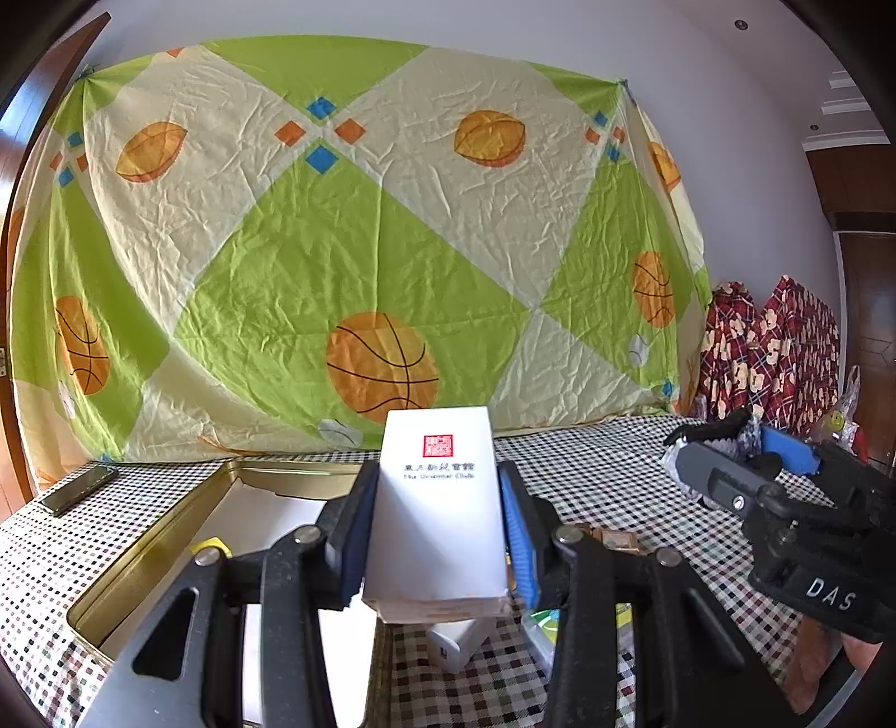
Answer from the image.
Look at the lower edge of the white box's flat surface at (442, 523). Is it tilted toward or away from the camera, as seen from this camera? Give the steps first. Normal (right, down, forward): (-0.02, -0.80, -0.60)
Result: Toward
